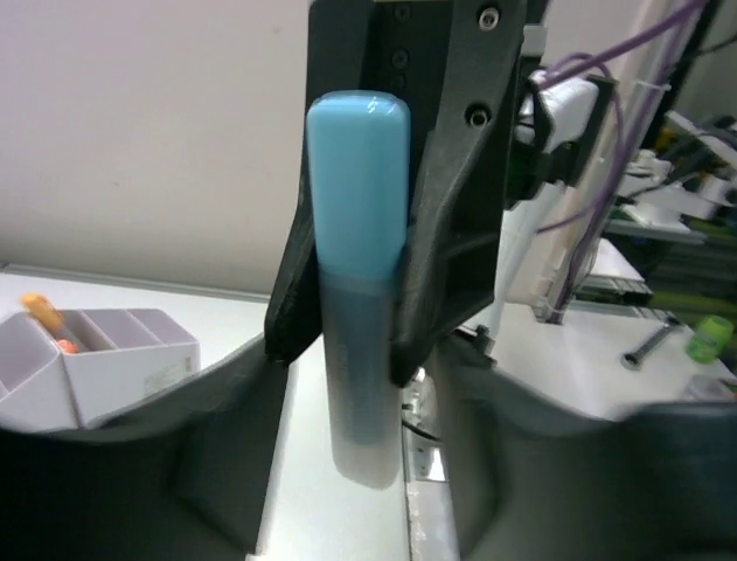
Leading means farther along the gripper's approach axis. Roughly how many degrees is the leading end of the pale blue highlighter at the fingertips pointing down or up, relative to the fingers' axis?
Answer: Up by 67°.
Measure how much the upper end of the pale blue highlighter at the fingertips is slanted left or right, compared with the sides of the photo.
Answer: 0°.
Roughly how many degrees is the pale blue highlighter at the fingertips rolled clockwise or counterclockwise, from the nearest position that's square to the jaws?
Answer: Clockwise by 2°.
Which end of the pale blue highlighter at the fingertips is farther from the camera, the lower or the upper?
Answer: Lower.
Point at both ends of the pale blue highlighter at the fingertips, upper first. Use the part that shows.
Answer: (361, 91) and (359, 488)
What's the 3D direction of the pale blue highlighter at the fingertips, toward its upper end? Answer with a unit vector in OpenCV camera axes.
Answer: [0.01, -0.89, -0.45]
